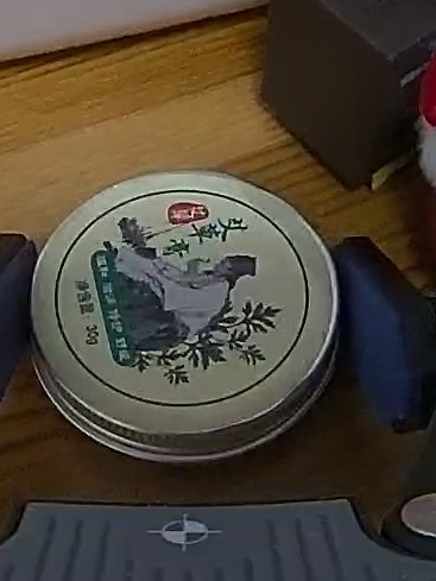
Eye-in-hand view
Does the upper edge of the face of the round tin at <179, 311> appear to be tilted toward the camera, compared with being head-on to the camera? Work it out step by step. Normal (right, down, forward): (0.00, -0.43, -0.90)
Result: No.
